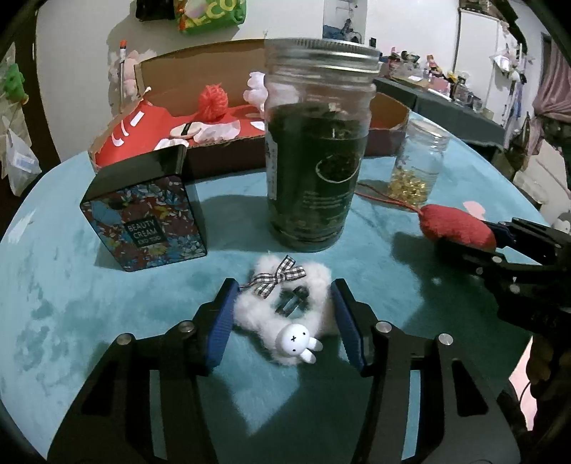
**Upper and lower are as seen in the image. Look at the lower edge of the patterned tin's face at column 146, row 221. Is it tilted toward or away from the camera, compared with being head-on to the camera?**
away from the camera

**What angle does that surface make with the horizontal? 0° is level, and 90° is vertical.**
89 degrees

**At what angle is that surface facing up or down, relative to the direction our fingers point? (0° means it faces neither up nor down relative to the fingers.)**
down by 30 degrees

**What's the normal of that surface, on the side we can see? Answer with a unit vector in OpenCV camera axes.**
[0.31, 0.69, -0.65]

